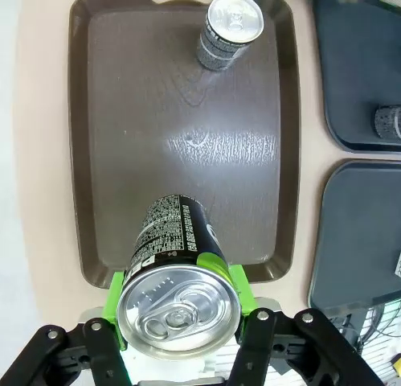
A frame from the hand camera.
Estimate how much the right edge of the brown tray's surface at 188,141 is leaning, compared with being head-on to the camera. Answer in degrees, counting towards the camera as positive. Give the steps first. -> Normal (right, down, forward): x=0.12, y=0.20, z=-0.97
Result: -5
